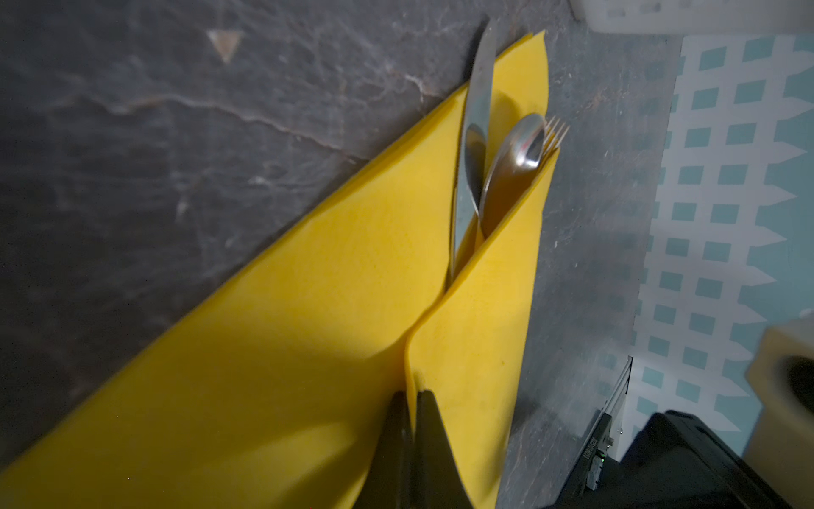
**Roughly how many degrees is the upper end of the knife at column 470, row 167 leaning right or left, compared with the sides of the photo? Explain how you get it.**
Ends: upper column 488, row 20; lower column 456, row 284
Result: Right by 7°

